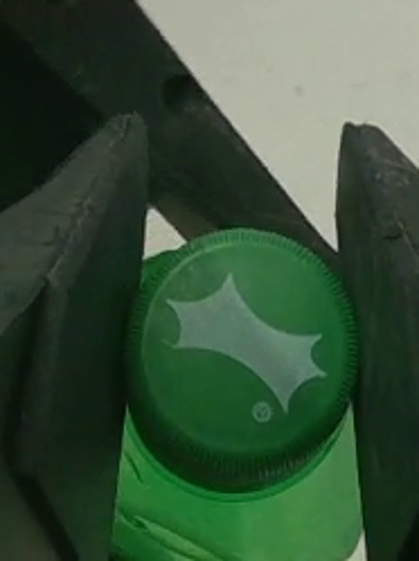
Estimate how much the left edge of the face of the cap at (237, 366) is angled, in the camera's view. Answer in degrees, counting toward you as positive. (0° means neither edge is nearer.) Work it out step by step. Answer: Normal (right, down, forward): (-0.07, -0.11, -0.99)
Result: -2
